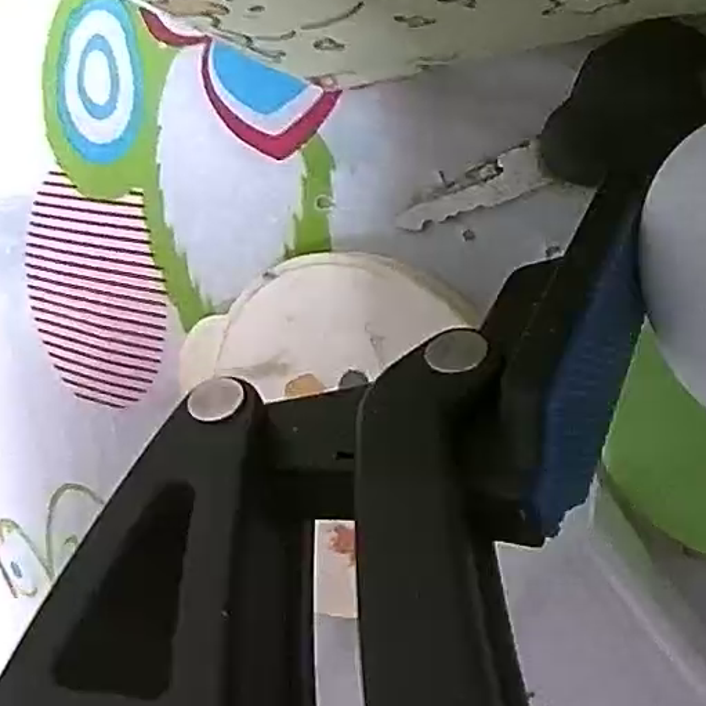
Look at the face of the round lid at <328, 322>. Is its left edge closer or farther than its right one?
Farther
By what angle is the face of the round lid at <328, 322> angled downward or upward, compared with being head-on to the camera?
Down by 5°
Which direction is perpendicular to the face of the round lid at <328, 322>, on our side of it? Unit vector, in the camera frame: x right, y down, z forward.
(-0.50, 0.11, -0.86)
